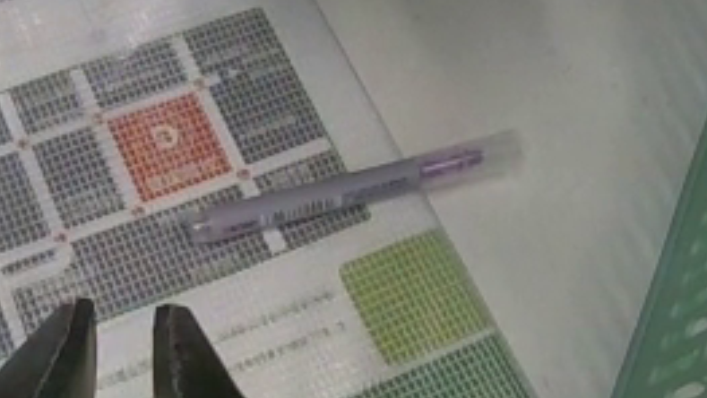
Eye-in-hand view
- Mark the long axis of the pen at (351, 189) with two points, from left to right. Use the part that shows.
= (189, 230) and (520, 147)
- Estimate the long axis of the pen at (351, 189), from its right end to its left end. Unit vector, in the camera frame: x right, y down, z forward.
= x=-0.88, y=0.22, z=-0.41
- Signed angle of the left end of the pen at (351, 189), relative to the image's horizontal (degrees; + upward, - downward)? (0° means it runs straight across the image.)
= -14
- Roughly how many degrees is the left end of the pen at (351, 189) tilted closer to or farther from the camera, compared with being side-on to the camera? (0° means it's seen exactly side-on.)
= closer to the camera by 25 deg
